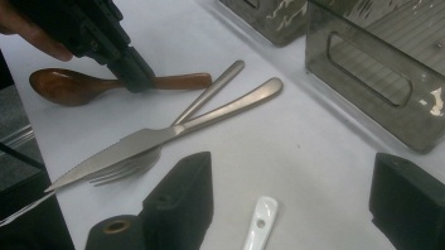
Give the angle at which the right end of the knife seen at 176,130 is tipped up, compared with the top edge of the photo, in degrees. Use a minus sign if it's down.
22

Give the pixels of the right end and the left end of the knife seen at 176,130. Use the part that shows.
284,88 and 41,183

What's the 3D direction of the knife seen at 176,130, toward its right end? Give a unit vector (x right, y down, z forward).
(0.92, -0.38, 0.07)

